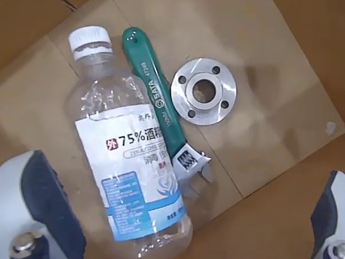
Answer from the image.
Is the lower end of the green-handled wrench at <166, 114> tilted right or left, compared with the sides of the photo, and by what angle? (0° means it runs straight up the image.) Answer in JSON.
{"direction": "right", "degrees": 23}
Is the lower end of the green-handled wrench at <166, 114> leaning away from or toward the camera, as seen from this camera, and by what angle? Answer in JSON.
{"direction": "none", "degrees": 0}
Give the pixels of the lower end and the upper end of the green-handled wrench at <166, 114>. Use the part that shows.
<200, 193> and <129, 27>
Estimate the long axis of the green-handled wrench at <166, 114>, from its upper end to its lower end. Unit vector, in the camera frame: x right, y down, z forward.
(0.39, 0.92, 0.06)
